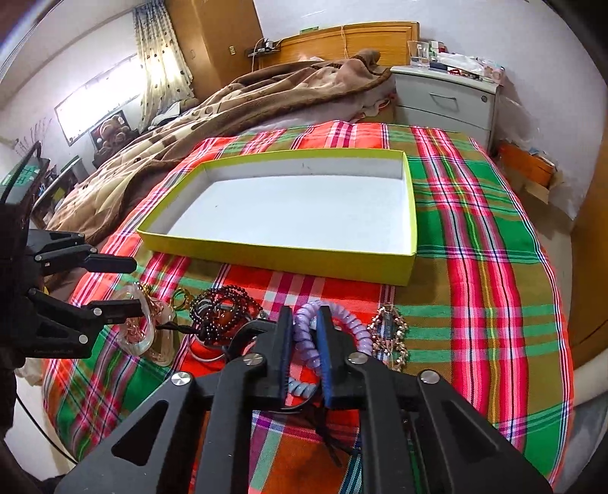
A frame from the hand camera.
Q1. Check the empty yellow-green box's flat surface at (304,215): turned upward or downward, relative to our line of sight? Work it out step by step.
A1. Normal (right, down, forward): [-0.18, -0.66, -0.72]
Result: Up

